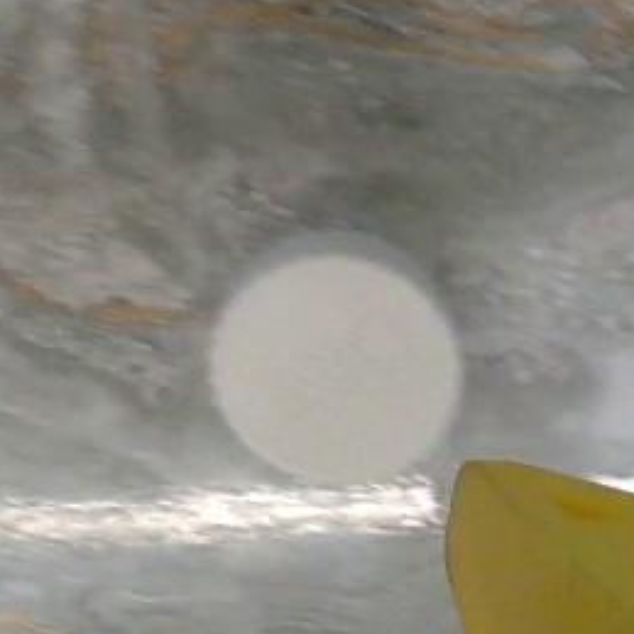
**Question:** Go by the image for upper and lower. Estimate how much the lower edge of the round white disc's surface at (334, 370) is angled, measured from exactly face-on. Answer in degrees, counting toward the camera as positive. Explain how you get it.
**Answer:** Normal (right, down, forward): x=-0.04, y=0.28, z=-0.96
Result: -19

